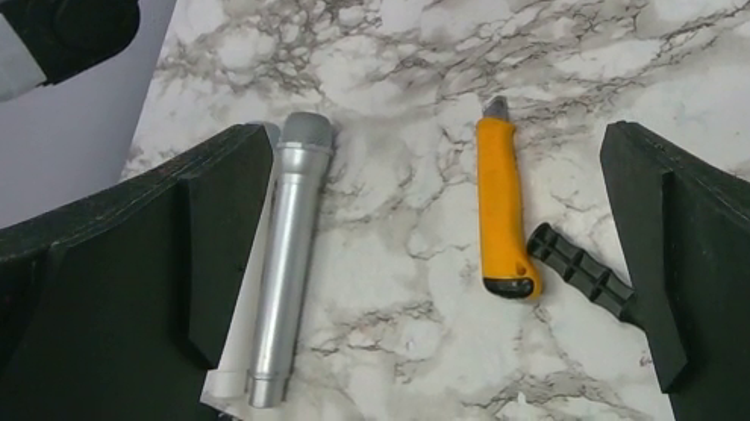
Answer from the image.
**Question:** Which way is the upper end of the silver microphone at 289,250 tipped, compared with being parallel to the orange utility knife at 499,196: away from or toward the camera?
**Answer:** toward

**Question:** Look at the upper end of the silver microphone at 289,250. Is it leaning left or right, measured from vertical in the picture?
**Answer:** right

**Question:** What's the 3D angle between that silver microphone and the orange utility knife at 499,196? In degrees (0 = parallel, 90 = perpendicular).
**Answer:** 20°

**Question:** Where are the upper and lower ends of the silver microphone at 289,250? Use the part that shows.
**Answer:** 310,113 and 265,408

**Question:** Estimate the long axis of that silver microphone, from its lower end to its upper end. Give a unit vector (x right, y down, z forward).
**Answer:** x=0.11, y=-0.99, z=0.01

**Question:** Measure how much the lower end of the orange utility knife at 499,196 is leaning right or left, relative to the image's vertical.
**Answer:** right by 6°

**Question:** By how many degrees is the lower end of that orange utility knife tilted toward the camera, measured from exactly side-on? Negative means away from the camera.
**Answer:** 21

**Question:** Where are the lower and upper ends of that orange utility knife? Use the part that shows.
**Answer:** 509,300 and 489,98

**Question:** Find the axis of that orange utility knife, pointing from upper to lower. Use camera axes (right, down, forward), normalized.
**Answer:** x=0.00, y=0.94, z=-0.33

